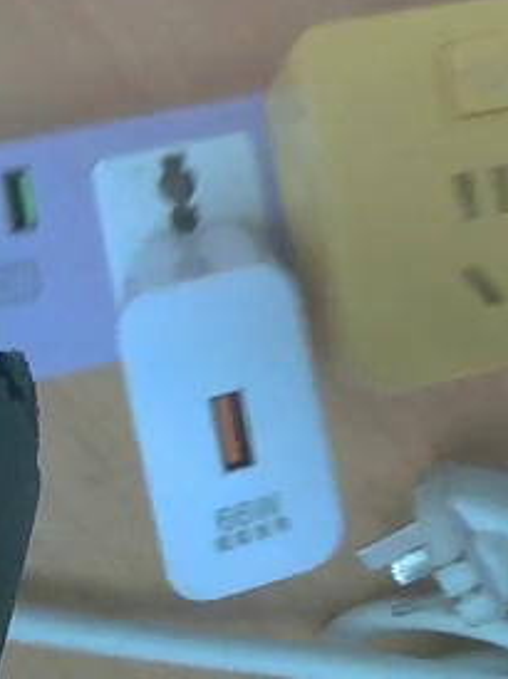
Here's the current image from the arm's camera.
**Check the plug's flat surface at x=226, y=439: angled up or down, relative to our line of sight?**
Down

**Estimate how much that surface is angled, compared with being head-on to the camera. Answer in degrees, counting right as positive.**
3

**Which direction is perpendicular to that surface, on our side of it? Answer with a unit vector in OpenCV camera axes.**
x=0.08, y=0.21, z=-0.98

